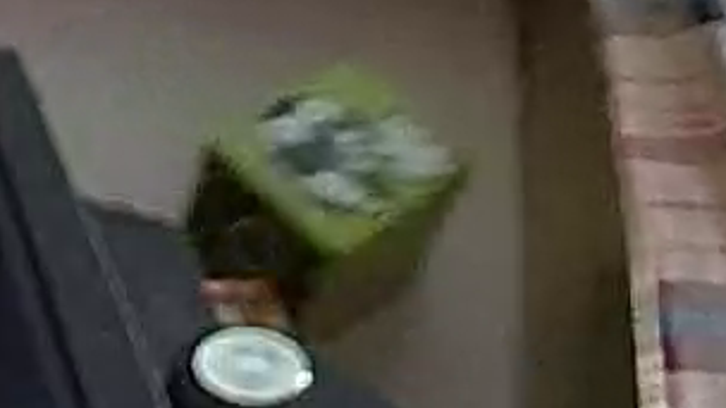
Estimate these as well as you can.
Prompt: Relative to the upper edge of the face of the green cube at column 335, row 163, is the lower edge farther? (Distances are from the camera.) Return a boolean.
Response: False

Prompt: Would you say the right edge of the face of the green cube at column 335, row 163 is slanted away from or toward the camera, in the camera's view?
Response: Away

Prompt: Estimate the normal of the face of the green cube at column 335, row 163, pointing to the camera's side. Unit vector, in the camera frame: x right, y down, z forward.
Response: [0.31, -0.67, -0.68]

